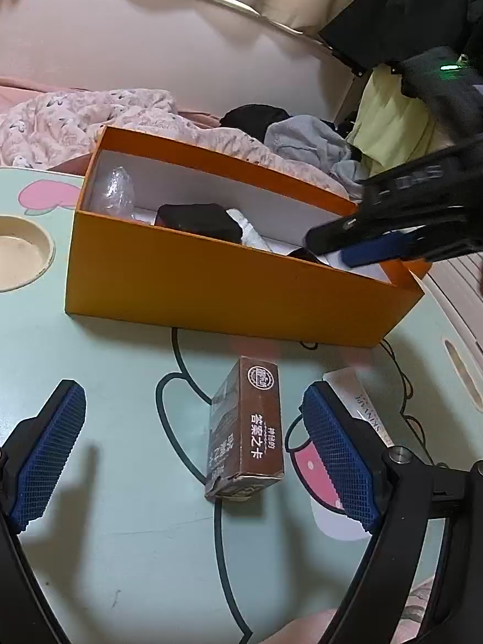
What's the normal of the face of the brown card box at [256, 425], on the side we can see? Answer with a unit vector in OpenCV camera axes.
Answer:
(0.33, -0.65, -0.68)
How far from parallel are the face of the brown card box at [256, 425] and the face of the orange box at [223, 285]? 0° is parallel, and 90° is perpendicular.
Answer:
87 degrees.
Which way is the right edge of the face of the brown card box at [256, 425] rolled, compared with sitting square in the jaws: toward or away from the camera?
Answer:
Away from the camera.
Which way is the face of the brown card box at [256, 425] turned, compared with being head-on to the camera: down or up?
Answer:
Up.
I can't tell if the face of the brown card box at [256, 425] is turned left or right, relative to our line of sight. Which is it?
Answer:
Right.
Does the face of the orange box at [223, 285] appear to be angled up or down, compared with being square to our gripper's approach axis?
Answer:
Down.
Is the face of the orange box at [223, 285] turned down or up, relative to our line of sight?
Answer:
Down.
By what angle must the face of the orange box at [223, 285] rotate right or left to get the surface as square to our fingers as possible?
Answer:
Turn it left by 6 degrees.
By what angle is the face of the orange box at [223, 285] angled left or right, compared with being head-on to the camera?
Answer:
Right by 13 degrees.
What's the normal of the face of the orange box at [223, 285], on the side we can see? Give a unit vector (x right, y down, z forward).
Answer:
(0.18, 0.78, -0.59)
